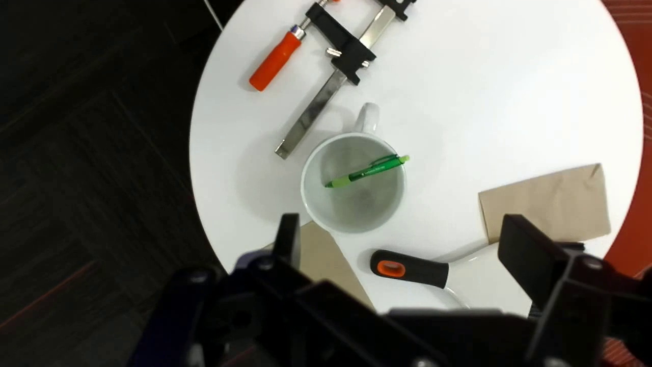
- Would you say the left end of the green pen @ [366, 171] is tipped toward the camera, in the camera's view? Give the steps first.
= Ends: left [326, 188]; right [408, 154]
Axis, right to left (right, down, forward): x=-0.72, y=0.30, z=0.63
Result: No.
